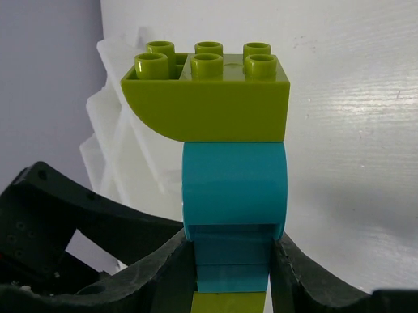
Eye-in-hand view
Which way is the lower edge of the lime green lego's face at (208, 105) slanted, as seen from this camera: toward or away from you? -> Away
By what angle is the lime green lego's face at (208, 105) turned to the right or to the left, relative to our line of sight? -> Left by 1°
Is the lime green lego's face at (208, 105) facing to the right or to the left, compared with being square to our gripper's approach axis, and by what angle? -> Right by 5°
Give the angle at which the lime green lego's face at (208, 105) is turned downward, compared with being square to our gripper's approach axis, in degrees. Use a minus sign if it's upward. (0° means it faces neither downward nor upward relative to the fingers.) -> -10
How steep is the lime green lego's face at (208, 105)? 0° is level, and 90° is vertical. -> 59°
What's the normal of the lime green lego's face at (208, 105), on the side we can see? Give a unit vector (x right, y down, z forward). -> x=-0.02, y=0.55, z=-0.84
